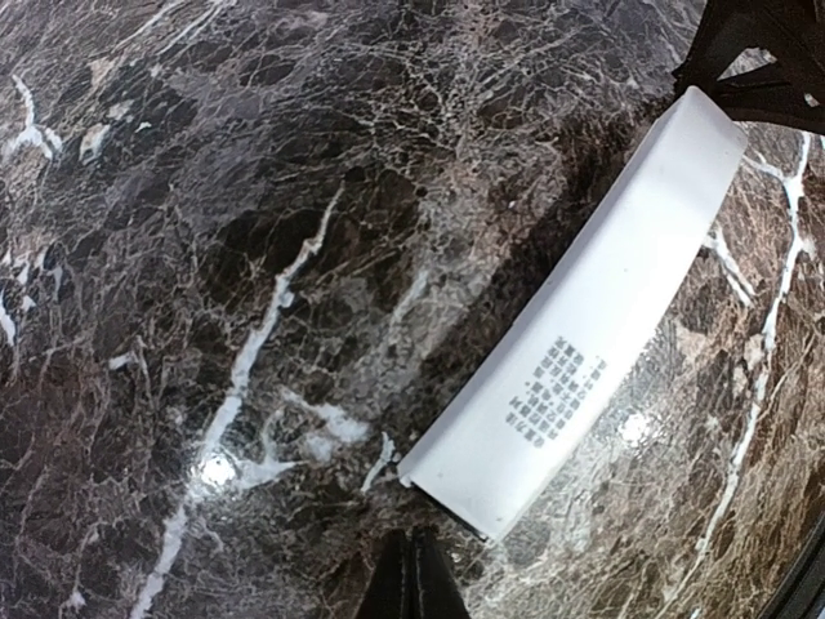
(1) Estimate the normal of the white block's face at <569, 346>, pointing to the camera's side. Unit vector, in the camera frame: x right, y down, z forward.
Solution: [0.06, -0.13, -0.99]
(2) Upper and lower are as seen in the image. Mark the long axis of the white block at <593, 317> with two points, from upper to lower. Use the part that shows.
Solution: <717, 100> and <441, 514>
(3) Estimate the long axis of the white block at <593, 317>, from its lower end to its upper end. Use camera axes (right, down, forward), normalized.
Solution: [0.63, -0.76, 0.15]
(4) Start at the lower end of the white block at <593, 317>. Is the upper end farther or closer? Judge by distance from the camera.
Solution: farther
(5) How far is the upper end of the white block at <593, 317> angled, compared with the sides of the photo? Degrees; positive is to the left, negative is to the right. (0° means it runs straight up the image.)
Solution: -34
